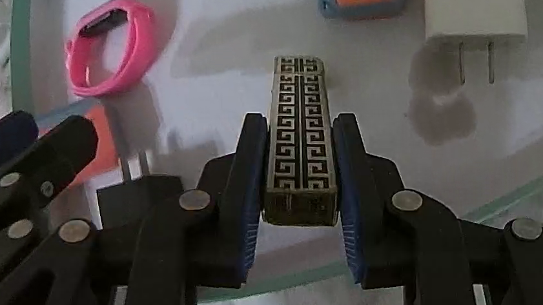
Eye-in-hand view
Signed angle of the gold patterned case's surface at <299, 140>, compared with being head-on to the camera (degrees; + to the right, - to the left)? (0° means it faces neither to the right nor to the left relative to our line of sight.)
-1
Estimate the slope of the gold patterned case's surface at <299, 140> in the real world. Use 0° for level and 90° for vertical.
55 degrees
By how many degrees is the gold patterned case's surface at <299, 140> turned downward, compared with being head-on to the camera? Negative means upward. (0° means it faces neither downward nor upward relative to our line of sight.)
-57
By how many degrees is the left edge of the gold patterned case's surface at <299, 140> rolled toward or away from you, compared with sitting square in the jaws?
away by 1 degree
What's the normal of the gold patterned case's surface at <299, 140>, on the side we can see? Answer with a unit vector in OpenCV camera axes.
(-0.04, -0.82, -0.58)
